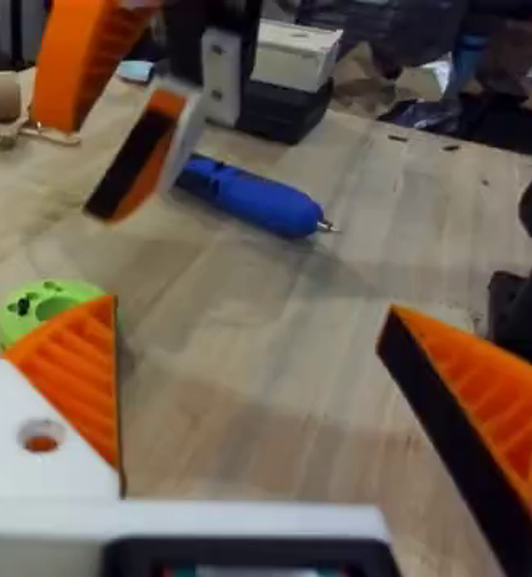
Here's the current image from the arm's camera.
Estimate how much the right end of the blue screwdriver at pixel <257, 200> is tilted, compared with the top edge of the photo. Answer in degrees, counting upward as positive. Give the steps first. Ends: right <337, 231>; left <181, 170>
Result: -22
